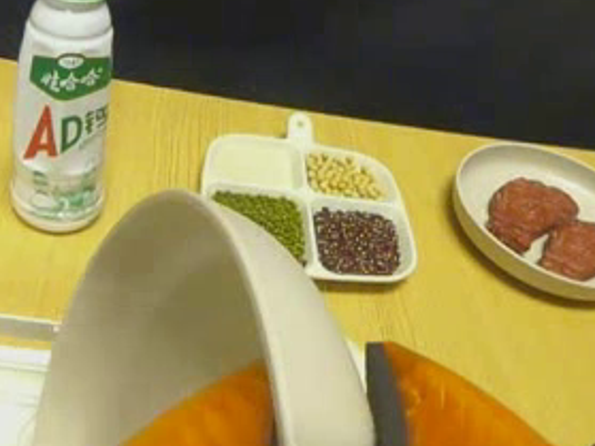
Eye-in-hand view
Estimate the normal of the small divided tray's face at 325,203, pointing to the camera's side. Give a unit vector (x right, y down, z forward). x=0.24, y=-0.67, z=-0.70
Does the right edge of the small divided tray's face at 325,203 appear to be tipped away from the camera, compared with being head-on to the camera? Yes.
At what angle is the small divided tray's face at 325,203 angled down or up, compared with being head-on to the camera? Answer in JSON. {"direction": "up", "degrees": 46}
